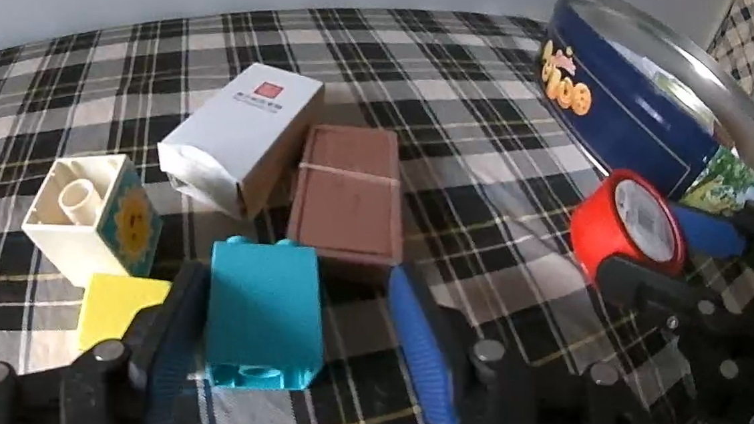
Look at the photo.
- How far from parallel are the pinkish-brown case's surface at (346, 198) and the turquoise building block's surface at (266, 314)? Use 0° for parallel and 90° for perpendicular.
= 6°.
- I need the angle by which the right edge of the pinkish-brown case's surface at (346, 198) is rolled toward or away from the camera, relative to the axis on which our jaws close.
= 1° away.
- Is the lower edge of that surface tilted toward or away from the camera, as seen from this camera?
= Toward.
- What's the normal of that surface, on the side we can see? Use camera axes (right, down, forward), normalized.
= [0.17, -0.62, -0.76]
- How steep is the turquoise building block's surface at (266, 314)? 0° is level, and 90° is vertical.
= 5°.
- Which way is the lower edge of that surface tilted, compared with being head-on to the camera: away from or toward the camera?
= Toward.
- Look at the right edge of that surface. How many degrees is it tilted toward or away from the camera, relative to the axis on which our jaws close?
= 4° away.
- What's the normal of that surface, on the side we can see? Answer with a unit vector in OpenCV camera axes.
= [0.23, -0.55, -0.80]
